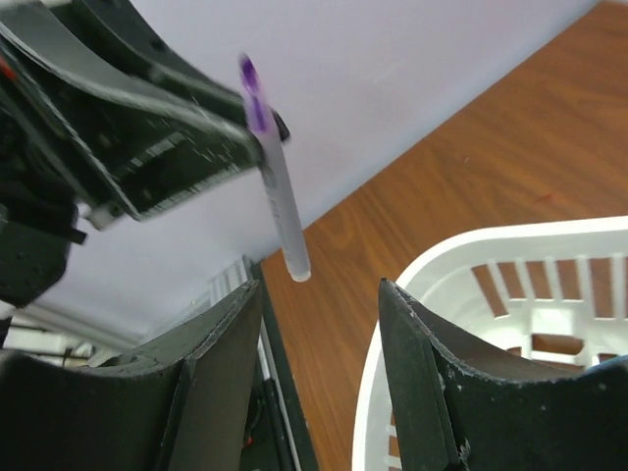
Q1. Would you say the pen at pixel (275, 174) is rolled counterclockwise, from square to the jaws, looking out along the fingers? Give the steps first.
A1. Ends: upper (244, 55); lower (303, 281)
Axis, lower to upper (right, down, forward): (-0.17, -0.78, -0.60)
Fingers: (0.01, -0.76, 0.65)
Result: Yep

